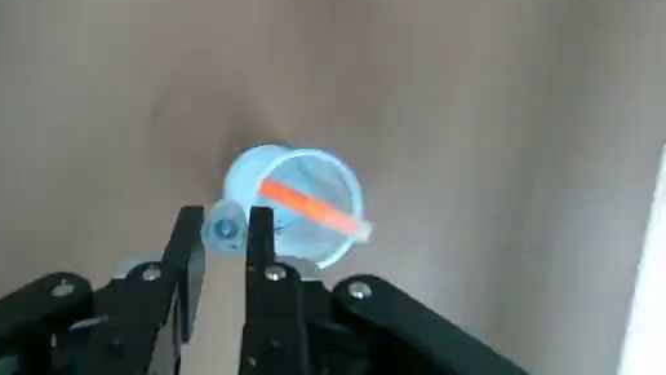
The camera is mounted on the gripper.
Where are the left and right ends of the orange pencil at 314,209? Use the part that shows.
261,184 and 369,235

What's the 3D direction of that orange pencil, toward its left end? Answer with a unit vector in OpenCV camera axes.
[-0.89, -0.38, 0.27]

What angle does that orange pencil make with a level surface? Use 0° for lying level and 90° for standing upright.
42°

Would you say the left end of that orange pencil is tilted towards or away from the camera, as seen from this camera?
Away from the camera

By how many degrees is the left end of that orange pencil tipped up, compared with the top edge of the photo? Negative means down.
25

